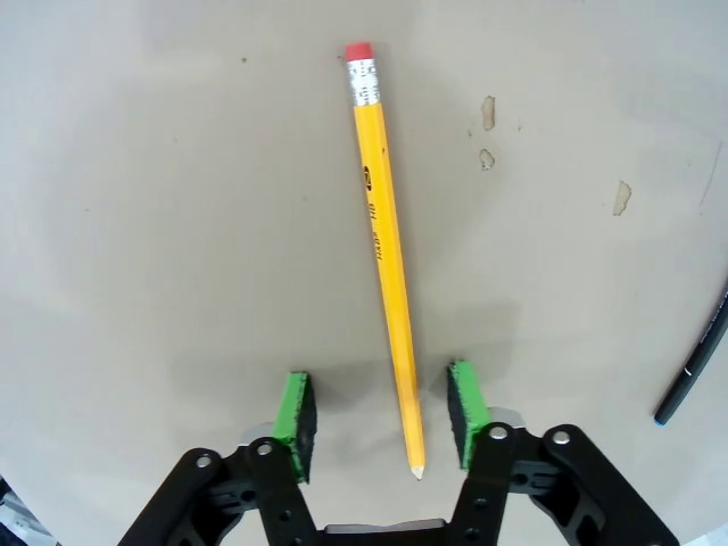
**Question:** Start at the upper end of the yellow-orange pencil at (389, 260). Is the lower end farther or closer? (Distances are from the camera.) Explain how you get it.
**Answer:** Ends: lower (418, 478); upper (355, 42)
Axis, upper to lower (right, down, forward): [0.16, 0.88, 0.45]
Result: Farther

